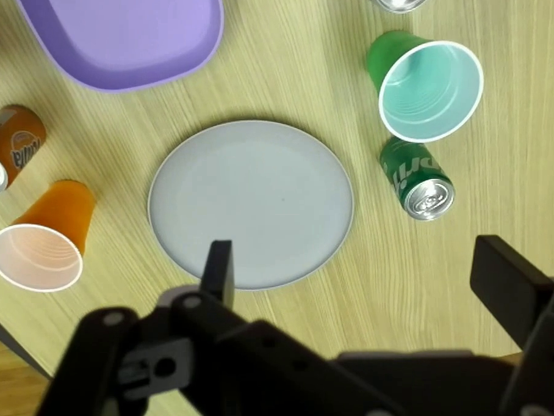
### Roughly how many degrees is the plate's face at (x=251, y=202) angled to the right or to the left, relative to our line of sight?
2 degrees to the right

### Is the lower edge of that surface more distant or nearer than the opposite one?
more distant

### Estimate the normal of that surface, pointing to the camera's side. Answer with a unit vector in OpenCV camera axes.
[0.07, 0.54, -0.84]

